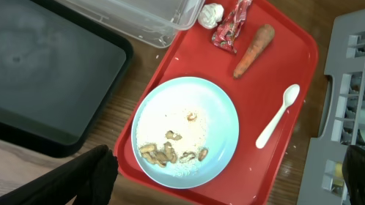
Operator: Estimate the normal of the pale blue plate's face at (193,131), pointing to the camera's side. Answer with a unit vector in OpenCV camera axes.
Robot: (0.25, 0.01, -0.97)
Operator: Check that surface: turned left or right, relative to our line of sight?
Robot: right
